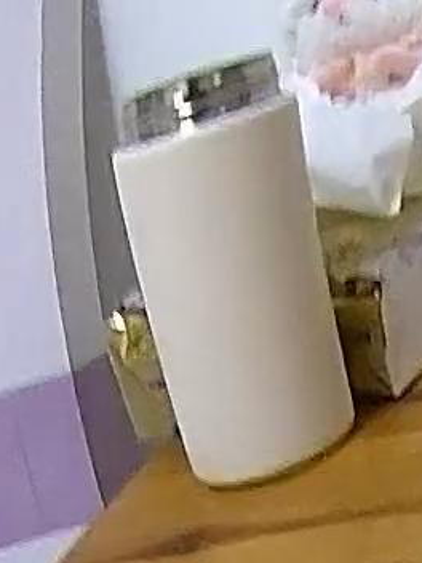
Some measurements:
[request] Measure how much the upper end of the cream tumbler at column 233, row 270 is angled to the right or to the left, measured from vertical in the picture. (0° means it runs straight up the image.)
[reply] left by 10 deg
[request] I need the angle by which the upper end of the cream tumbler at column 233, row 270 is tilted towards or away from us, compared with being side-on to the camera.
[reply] towards by 14 deg
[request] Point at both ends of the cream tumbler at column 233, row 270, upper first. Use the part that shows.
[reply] column 203, row 69 and column 275, row 473
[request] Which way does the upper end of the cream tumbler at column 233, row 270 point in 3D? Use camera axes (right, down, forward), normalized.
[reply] [-0.25, -0.94, -0.24]
